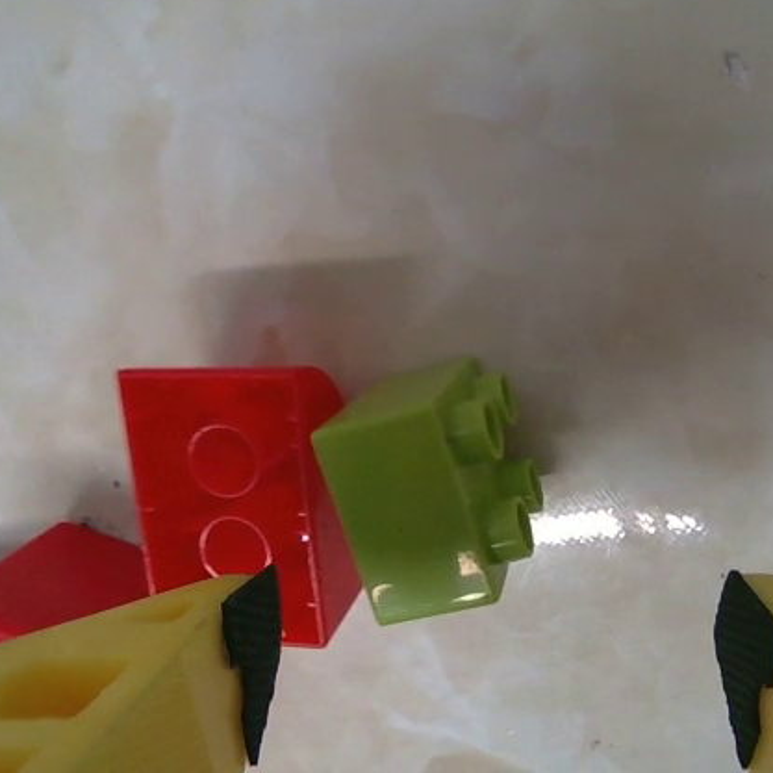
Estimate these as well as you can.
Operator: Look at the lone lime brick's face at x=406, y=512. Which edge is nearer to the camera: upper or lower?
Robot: Upper
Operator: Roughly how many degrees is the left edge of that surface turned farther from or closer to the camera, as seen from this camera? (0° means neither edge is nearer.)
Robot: Farther by 18 deg
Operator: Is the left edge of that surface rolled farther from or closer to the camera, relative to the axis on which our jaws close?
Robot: Farther
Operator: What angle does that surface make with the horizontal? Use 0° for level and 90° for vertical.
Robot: 0 deg
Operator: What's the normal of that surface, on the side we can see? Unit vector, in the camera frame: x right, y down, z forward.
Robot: [-0.30, 0.26, -0.92]
